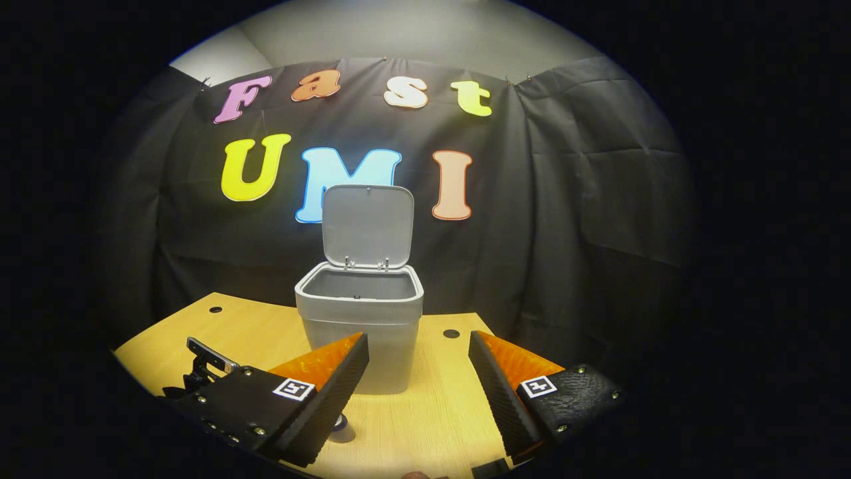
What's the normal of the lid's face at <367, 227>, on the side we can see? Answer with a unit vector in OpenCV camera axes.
[0.23, 0.31, -0.92]
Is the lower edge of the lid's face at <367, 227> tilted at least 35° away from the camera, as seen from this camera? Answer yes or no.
no
